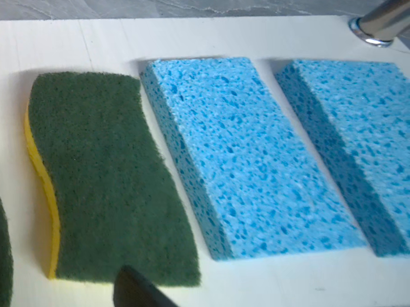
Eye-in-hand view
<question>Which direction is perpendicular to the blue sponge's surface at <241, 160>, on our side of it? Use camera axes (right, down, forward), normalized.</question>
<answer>(0.57, -0.41, -0.71)</answer>
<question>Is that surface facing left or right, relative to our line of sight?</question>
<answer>right</answer>
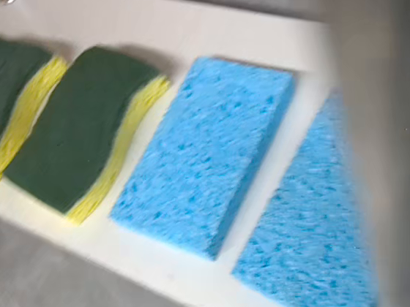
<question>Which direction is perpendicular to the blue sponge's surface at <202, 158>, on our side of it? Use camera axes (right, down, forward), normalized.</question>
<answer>(-0.41, -0.49, -0.77)</answer>
